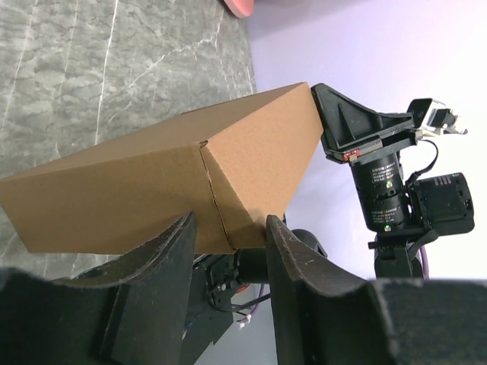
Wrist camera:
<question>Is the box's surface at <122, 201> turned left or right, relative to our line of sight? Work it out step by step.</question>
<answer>Normal (right, down, forward): x=-0.34, y=0.42, z=-0.84
Result: left</answer>
